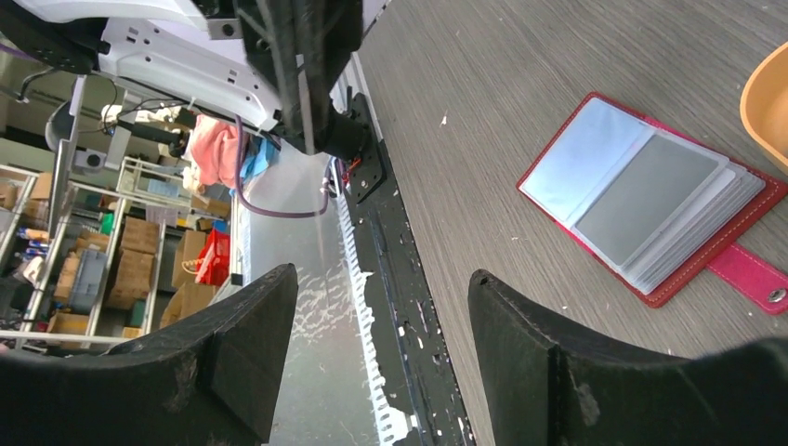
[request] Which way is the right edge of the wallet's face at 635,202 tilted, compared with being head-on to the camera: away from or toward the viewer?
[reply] Toward the viewer
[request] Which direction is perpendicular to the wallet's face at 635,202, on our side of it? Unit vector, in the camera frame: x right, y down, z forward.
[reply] (-0.79, -0.31, -0.53)
